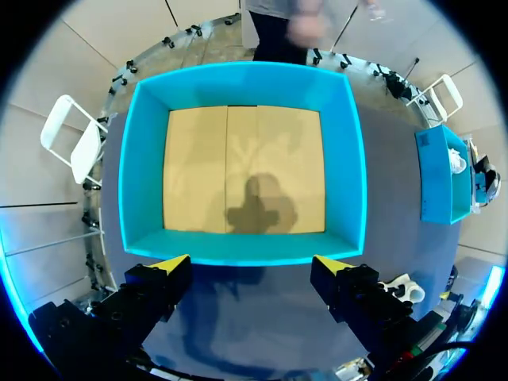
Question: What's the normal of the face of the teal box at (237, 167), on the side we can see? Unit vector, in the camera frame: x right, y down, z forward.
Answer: [0.02, -0.02, -1.00]

